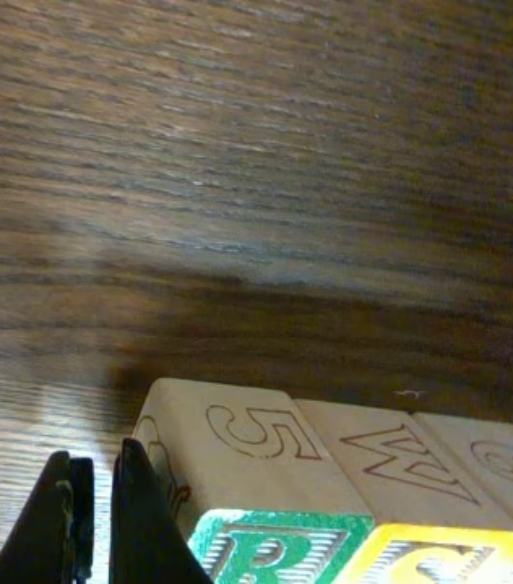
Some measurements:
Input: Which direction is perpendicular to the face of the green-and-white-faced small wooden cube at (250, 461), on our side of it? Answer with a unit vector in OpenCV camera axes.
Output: (0.34, -0.86, -0.37)
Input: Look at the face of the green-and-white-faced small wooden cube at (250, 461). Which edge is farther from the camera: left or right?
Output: Right
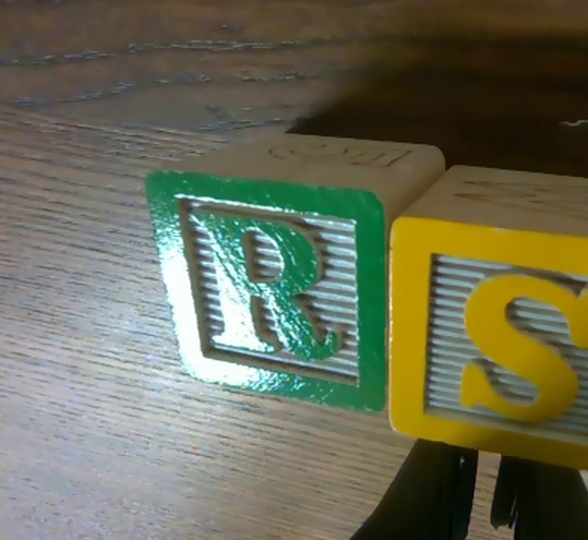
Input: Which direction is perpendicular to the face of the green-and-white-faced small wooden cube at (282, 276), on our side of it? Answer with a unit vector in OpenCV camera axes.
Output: (-0.47, 0.39, -0.79)
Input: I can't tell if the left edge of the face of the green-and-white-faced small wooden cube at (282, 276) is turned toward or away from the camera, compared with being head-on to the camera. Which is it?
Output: Away
